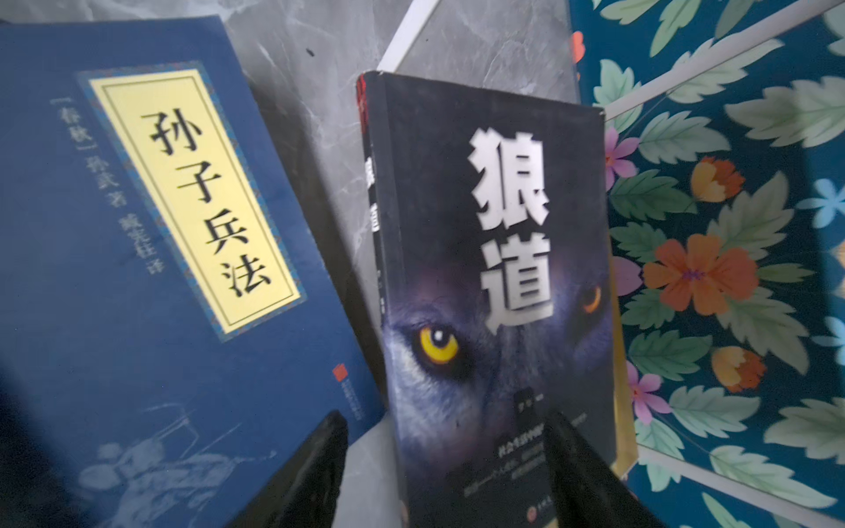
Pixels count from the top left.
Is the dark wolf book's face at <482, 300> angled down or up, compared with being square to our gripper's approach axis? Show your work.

Normal (right, down, forward): x=0.46, y=0.01, z=-0.89
Fingers: x=0.05, y=-0.48, z=0.88
Result: Up

